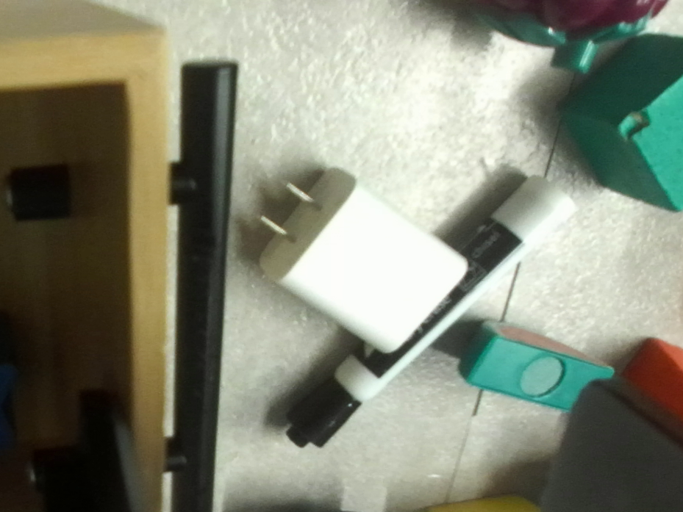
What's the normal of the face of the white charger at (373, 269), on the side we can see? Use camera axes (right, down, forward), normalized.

x=0.38, y=0.33, z=-0.86

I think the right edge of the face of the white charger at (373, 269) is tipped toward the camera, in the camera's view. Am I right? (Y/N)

N

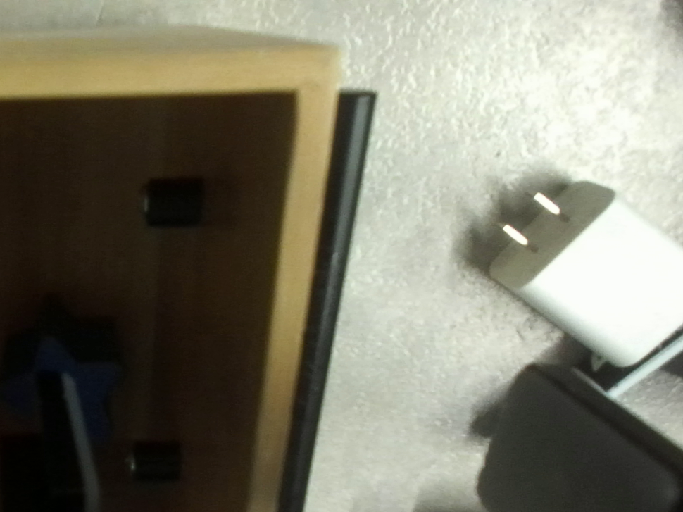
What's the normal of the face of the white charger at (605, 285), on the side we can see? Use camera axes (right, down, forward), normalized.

x=0.31, y=0.30, z=-0.90

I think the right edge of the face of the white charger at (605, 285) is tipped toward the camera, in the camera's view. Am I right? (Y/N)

N

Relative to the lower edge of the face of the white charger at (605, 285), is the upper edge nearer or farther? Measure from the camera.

Nearer.

